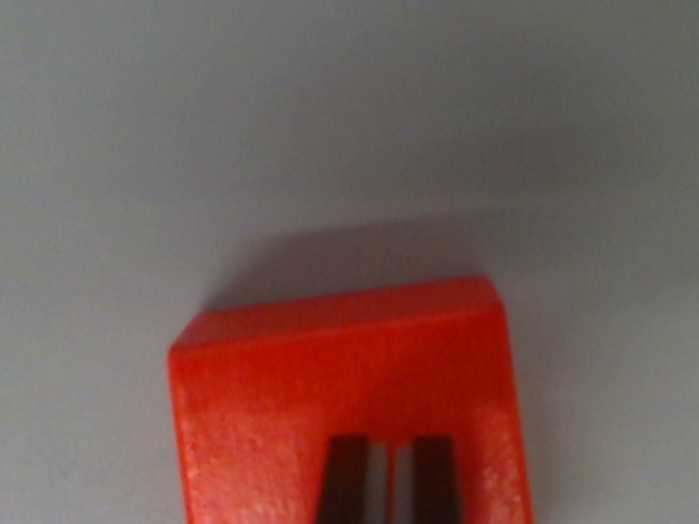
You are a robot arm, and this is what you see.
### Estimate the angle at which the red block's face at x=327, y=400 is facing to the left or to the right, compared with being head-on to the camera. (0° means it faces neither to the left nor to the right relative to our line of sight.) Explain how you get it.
Normal (right, down, forward): x=0.01, y=0.17, z=-0.98
Result: 0°

